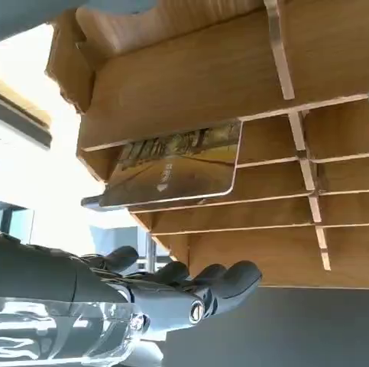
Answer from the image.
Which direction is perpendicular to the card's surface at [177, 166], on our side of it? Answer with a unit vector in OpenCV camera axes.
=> (-0.37, -0.68, -0.63)
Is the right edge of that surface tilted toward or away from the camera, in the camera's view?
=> Toward the camera
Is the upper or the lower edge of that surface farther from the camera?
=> The upper edge
